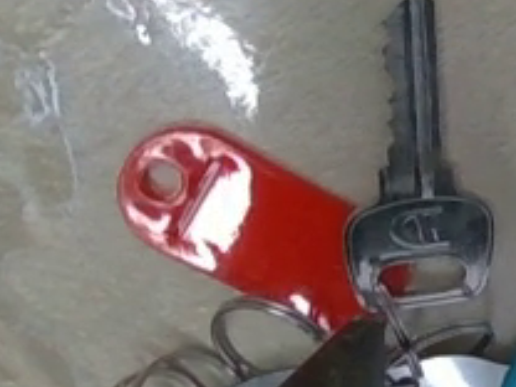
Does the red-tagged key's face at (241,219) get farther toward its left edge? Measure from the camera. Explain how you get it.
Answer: Normal (right, down, forward): x=-0.14, y=0.41, z=-0.90
Result: yes
